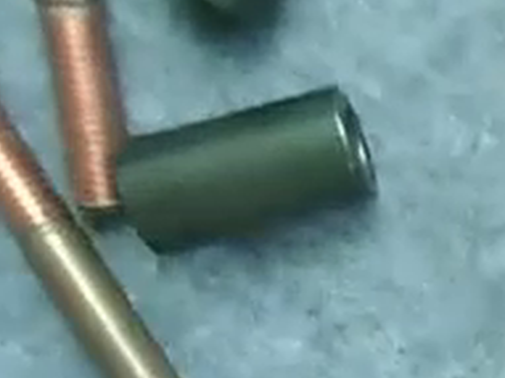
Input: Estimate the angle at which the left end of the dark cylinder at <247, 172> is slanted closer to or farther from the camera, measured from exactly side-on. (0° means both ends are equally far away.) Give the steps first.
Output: Ends: left <122, 208>; right <365, 137>
Axis, right to left (right, down, forward): x=-0.91, y=0.32, z=0.26
Result: 15 degrees farther from the camera
